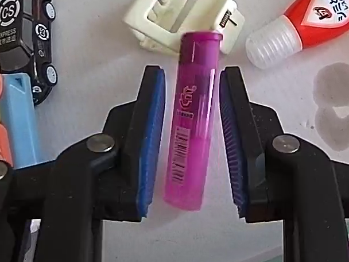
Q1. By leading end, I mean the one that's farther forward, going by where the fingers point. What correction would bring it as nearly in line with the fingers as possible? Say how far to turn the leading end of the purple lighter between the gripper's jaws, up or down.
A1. Turn it 65 deg down.

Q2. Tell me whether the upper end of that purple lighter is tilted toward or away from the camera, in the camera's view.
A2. Toward.

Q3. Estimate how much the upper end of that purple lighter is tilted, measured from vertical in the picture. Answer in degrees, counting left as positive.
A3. -6

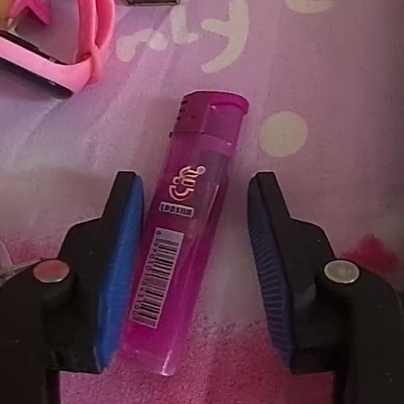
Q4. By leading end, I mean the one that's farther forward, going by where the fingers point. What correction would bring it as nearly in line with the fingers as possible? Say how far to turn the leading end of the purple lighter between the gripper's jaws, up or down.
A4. Turn it 48 deg down.

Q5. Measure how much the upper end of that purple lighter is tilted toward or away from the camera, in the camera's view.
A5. 7 deg away.

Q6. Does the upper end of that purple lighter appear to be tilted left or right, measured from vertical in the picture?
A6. Right.

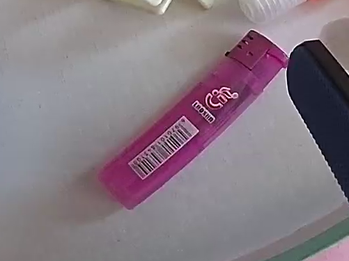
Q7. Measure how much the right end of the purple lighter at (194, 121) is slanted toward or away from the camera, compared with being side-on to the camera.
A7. 3 deg away.

